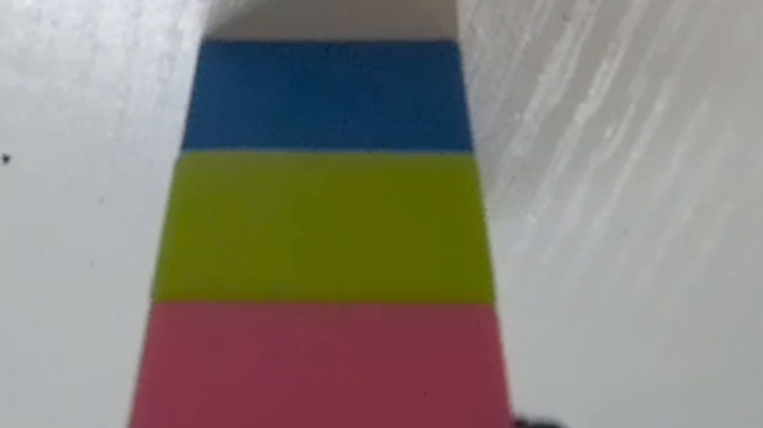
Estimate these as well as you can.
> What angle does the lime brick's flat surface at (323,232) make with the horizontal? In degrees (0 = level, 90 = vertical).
90°
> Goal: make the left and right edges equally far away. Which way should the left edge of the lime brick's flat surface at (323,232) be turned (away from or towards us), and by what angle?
turn it 3° away from us
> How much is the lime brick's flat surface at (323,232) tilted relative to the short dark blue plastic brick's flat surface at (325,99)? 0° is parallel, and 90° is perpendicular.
6°
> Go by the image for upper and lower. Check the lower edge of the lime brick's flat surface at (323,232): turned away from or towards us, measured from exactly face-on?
towards us
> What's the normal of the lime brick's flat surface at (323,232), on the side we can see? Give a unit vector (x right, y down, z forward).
(0.06, -0.75, -0.66)
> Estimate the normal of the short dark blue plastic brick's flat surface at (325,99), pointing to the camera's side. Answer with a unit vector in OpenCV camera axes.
(0.05, -0.81, -0.59)
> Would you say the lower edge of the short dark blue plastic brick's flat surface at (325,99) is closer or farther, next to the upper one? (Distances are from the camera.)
closer
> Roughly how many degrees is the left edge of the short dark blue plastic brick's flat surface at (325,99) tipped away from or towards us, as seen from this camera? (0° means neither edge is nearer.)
3° towards us
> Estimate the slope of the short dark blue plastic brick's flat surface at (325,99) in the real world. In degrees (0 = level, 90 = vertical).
84°
